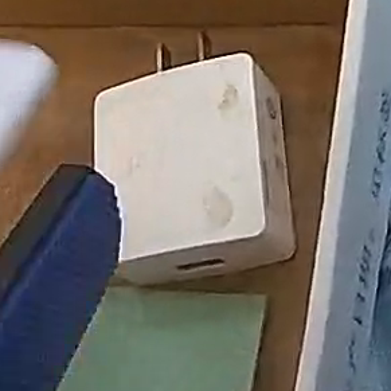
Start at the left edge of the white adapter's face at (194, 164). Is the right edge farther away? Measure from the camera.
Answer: no
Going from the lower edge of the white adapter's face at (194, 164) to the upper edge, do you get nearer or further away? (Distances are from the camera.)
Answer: further away
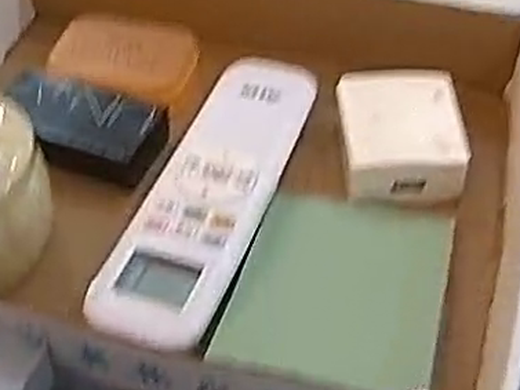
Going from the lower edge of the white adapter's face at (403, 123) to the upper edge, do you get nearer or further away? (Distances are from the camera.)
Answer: further away
